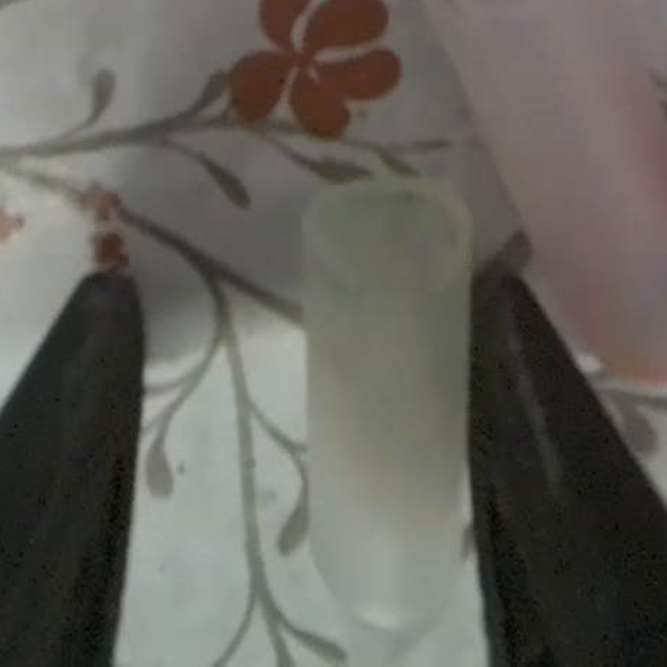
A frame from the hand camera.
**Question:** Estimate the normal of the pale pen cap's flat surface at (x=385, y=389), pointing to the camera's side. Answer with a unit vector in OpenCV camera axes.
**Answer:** [-0.06, 0.64, -0.77]

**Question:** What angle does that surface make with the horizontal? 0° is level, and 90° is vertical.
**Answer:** 6 degrees

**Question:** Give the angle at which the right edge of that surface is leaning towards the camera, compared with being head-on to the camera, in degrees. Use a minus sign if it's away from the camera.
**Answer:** 1

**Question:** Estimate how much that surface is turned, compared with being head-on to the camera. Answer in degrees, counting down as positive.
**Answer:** 42

